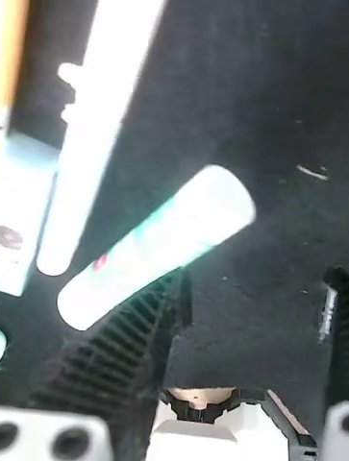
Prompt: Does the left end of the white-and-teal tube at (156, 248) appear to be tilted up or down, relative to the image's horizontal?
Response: Down

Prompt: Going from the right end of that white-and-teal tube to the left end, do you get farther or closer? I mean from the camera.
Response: Farther

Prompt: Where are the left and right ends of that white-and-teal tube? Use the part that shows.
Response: (60, 315) and (243, 185)

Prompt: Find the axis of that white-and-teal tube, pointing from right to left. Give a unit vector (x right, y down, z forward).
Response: (-0.60, 0.44, 0.67)

